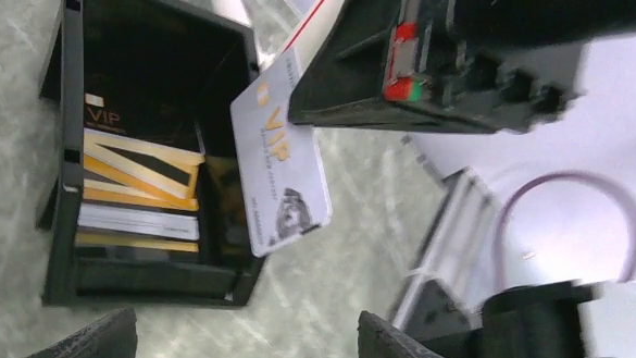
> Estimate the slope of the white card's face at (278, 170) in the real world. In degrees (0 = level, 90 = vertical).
84 degrees
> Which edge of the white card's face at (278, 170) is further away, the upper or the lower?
The upper edge
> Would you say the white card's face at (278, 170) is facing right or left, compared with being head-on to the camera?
Left
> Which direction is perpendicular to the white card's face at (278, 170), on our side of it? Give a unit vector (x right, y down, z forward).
x=-0.69, y=-0.18, z=-0.70
